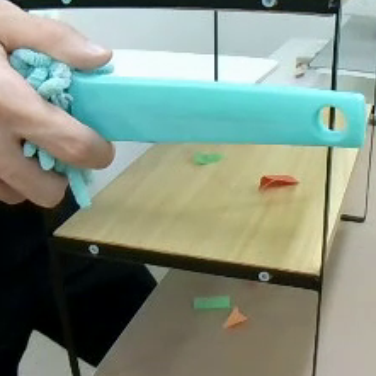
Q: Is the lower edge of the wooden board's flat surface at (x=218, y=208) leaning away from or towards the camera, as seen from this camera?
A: Towards.
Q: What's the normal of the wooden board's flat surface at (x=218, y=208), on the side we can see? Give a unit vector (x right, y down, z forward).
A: x=-0.03, y=-0.91, z=-0.41
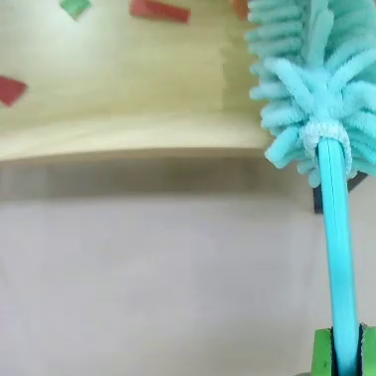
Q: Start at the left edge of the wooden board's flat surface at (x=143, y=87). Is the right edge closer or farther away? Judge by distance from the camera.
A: Closer.
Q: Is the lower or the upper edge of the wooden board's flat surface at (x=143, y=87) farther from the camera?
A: Upper.
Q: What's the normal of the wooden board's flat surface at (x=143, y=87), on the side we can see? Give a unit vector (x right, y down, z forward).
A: x=-0.10, y=-0.30, z=-0.95
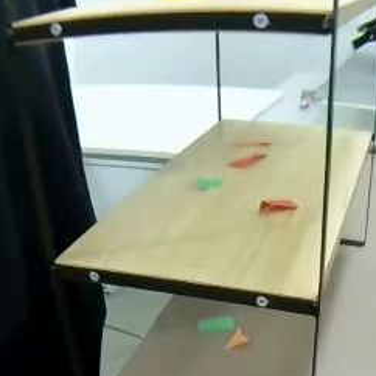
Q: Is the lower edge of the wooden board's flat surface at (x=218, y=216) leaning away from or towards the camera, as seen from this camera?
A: Towards.
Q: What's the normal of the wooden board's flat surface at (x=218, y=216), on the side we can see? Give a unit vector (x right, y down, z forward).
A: x=-0.06, y=-0.93, z=-0.37
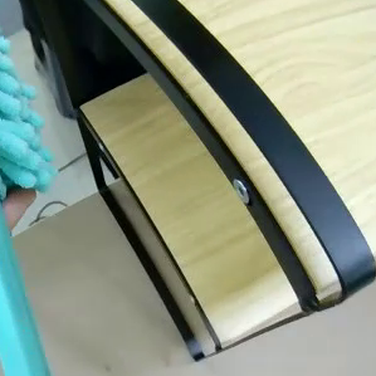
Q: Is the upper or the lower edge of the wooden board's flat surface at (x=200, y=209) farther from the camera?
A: Upper.
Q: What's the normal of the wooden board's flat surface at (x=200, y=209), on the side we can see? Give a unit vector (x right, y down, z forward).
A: x=0.07, y=-0.40, z=-0.92
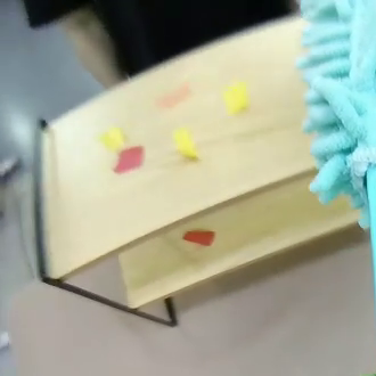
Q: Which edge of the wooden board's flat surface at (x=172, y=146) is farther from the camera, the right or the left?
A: Left.
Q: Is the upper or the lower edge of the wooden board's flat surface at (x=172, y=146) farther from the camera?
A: Upper.
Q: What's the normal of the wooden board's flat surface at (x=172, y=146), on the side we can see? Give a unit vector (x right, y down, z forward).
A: x=-0.34, y=-0.42, z=-0.84
